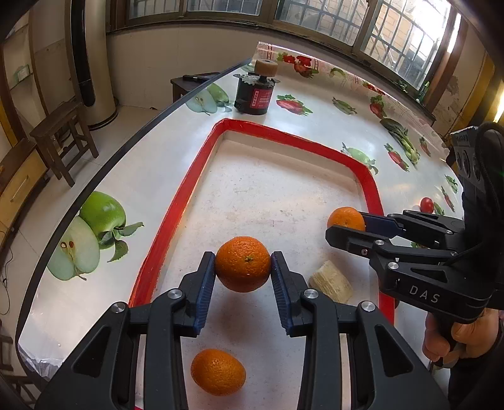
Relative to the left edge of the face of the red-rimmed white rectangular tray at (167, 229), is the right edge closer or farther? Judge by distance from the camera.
farther
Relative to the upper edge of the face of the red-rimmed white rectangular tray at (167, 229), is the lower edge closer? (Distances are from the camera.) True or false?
false
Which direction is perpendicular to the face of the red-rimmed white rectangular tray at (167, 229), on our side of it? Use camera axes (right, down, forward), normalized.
(0.98, 0.11, -0.15)
